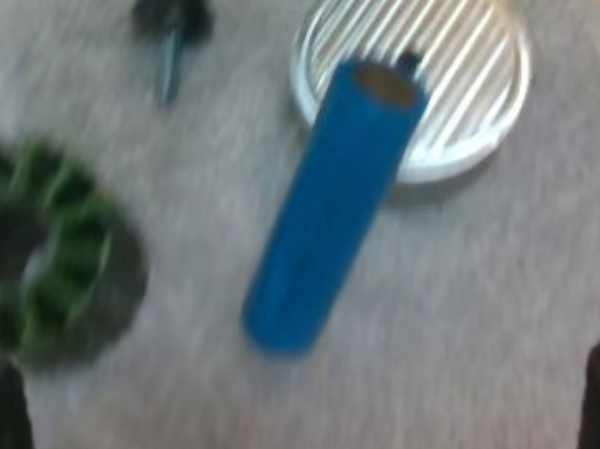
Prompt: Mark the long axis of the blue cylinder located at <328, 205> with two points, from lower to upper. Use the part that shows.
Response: <274, 352> and <382, 61>

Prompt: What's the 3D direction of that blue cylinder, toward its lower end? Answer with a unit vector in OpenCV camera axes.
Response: x=-0.27, y=0.74, z=0.62

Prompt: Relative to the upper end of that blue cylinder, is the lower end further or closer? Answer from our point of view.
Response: Further

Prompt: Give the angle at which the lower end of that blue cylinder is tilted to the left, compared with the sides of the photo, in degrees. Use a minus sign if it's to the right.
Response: 20

